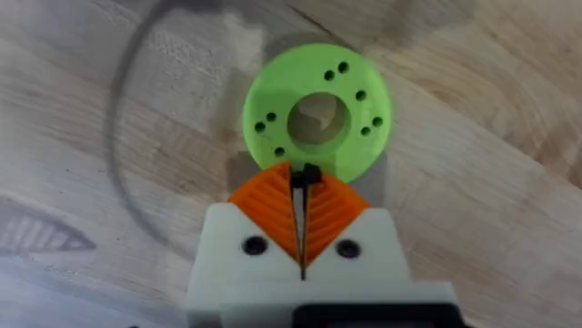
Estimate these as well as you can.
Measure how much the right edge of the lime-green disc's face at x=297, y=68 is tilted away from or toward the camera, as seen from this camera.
away by 5 deg

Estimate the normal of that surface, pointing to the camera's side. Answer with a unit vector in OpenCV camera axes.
x=0.06, y=0.37, z=-0.93

